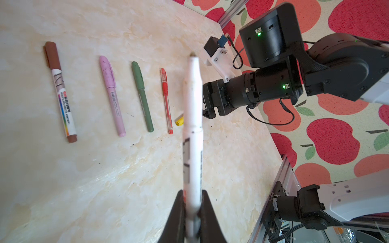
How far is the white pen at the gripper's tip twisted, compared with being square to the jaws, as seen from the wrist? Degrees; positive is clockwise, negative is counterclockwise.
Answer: 1
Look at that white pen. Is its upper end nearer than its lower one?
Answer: Yes.
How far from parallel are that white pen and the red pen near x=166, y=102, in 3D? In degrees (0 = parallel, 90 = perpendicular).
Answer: 32 degrees.
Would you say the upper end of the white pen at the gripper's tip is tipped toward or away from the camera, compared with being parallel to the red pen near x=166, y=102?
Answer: Toward.
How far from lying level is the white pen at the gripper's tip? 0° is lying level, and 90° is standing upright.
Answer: 32 degrees.
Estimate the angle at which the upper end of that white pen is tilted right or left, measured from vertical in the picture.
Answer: 2 degrees right.
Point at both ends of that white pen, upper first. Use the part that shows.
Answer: x=195, y=52 and x=190, y=242
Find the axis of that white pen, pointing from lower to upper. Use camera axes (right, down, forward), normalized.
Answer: (0.03, -0.97, -0.26)
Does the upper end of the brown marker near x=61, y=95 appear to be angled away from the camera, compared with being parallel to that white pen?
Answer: Yes.
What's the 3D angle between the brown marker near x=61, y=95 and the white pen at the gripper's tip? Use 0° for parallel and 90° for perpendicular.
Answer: 32 degrees.
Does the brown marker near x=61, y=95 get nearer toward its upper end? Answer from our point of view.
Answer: No.
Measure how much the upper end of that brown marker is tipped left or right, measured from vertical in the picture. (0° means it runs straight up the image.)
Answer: 14 degrees left.
